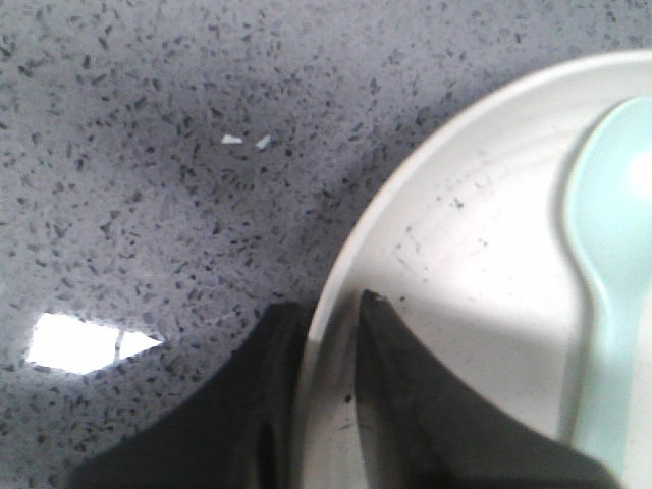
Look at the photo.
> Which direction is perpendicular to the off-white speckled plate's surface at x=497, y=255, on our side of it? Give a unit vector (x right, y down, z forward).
x=0.15, y=0.05, z=-0.99
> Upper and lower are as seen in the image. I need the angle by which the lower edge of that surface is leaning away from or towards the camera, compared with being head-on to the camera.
4 deg away.
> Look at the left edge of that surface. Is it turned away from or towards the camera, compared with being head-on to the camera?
Towards.
